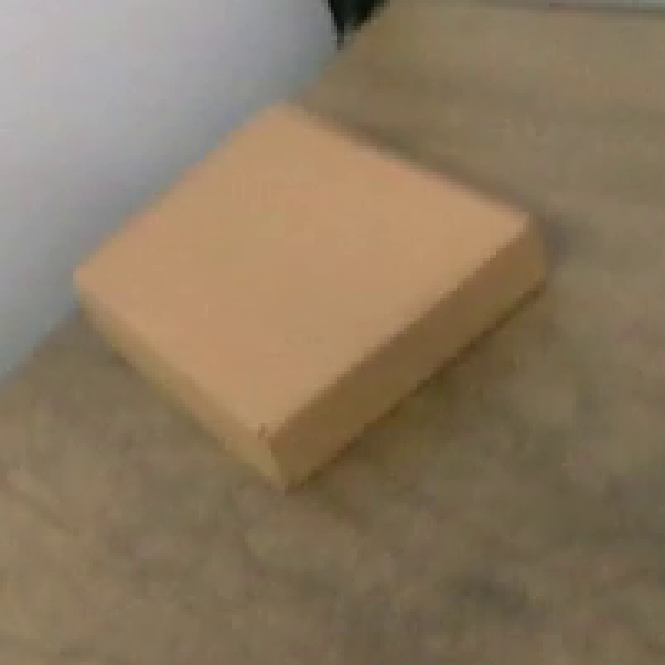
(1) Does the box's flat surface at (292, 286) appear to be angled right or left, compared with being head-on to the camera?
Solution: left
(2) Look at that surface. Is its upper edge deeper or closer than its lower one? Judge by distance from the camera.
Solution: deeper
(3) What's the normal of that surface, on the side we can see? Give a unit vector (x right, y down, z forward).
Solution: (-0.38, -0.72, -0.58)
